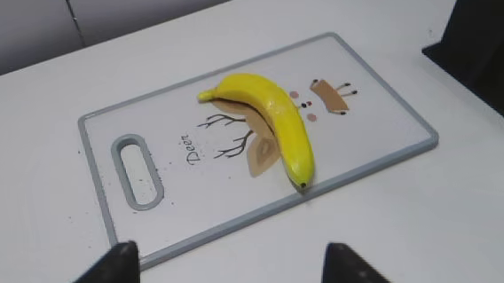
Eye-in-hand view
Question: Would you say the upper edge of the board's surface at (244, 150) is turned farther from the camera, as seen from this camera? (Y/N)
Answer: Y

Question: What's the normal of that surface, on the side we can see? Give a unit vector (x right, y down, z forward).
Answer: x=-0.02, y=-0.65, z=-0.76

